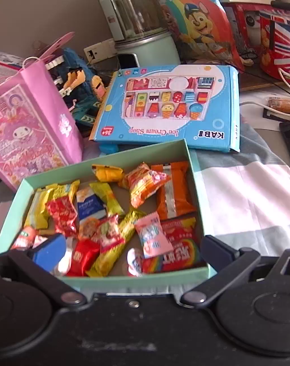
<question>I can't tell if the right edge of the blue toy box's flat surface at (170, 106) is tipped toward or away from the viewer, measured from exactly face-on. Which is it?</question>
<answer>Toward.</answer>
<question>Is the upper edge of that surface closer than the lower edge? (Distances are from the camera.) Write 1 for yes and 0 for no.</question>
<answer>0</answer>
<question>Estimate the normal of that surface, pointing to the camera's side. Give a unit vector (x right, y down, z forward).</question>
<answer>(-0.31, -0.27, -0.91)</answer>
